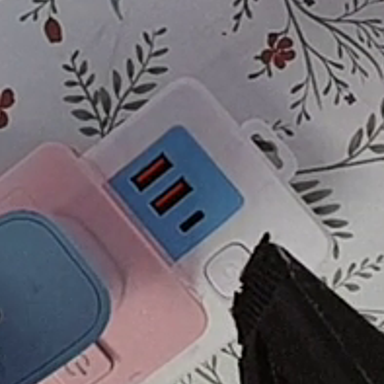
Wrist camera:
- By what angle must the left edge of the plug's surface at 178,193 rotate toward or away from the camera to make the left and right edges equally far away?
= turn it 1 degree away from the camera
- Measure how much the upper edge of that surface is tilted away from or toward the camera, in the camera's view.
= 1 degree toward the camera
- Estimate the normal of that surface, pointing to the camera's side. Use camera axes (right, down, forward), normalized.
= (0.03, 0.01, -1.00)
